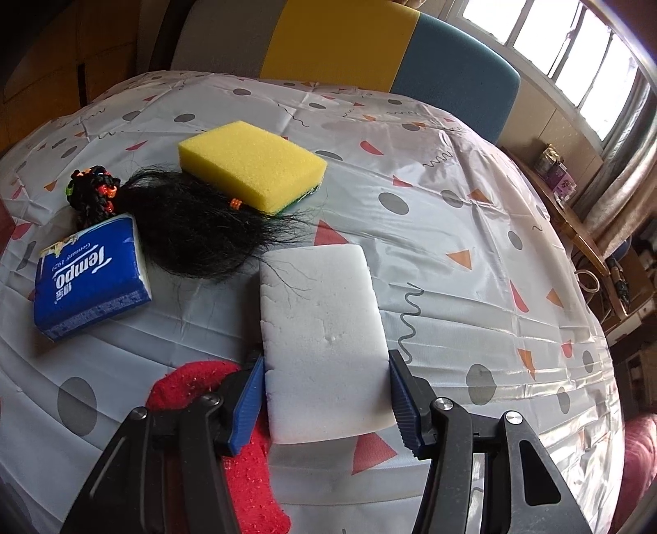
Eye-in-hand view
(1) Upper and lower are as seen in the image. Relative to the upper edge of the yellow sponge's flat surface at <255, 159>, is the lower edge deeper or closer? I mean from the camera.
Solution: closer
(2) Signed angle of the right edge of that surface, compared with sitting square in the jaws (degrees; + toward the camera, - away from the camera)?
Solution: -15
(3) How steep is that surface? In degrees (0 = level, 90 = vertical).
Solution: 3°
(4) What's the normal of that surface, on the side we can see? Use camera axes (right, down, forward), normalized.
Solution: x=0.27, y=-0.55, z=-0.79
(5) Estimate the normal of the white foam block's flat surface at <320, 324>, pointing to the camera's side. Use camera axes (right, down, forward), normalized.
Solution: x=0.05, y=-0.54, z=-0.84
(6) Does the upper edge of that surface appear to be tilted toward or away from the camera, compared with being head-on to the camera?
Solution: away from the camera
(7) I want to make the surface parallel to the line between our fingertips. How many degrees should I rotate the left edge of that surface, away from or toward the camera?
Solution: turn it away from the camera by 2°
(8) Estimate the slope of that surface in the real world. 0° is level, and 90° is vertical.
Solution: 13°
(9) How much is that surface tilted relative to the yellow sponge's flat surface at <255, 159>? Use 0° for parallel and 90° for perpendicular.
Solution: 13°
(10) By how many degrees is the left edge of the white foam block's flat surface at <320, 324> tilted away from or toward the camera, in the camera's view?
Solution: toward the camera by 1°
